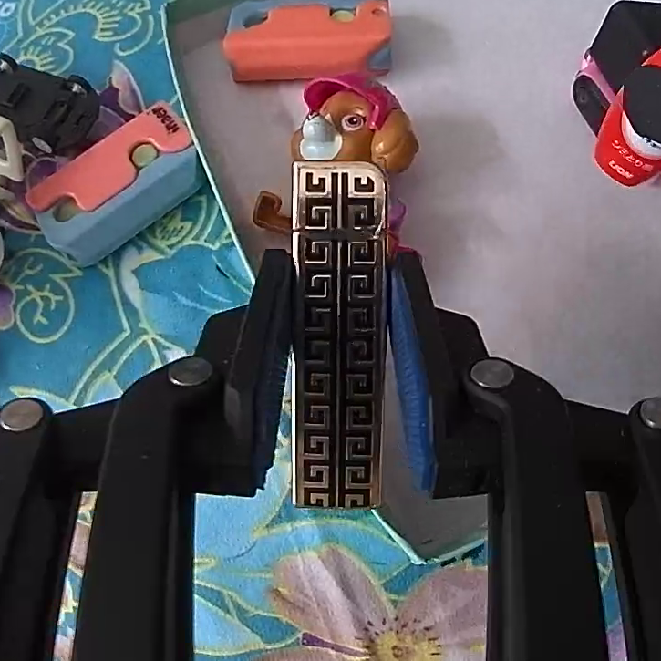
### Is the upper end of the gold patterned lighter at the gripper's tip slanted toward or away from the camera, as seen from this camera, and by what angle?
toward the camera by 2 degrees

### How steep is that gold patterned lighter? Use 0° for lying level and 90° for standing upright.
15 degrees

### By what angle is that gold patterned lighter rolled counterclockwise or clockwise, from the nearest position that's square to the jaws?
clockwise by 1 degree

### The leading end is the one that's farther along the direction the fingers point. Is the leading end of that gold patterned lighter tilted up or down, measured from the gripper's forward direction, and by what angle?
up by 54 degrees

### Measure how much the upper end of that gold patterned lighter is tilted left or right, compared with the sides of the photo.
right by 1 degree

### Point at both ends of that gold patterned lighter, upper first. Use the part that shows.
column 343, row 160 and column 337, row 509

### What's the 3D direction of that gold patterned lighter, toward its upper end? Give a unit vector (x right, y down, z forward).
(0.02, -1.00, -0.02)

